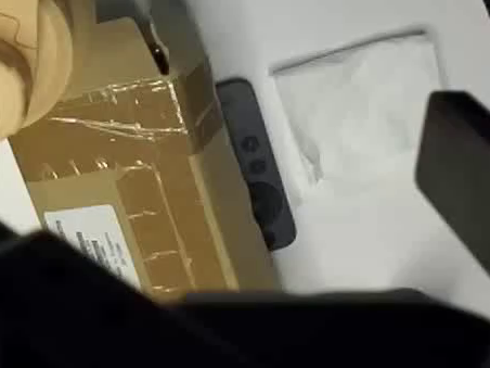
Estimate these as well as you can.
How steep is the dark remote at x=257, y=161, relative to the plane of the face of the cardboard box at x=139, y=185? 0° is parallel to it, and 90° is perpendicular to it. 1°
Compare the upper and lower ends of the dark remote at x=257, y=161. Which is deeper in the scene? Lower
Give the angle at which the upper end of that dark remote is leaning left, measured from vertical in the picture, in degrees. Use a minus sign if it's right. 17
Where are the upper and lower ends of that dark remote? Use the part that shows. x=231, y=78 and x=284, y=247
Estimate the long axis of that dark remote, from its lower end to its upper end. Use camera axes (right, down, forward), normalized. (-0.25, -0.83, -0.50)
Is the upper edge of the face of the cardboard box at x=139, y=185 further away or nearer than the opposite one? Nearer
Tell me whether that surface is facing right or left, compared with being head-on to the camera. Left
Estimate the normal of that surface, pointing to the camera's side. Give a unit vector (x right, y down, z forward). (-0.11, 0.52, -0.84)
